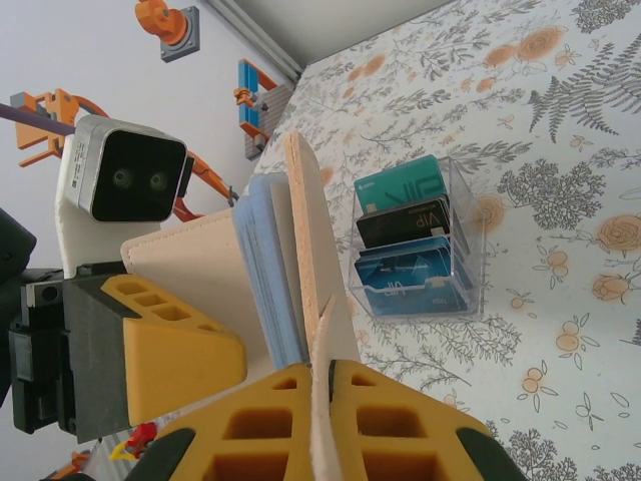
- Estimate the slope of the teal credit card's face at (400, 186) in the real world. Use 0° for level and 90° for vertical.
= 41°
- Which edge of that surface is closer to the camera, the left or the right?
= right
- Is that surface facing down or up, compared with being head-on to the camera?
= down
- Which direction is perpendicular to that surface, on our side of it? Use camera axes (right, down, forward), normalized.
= x=-0.65, y=0.25, z=-0.72
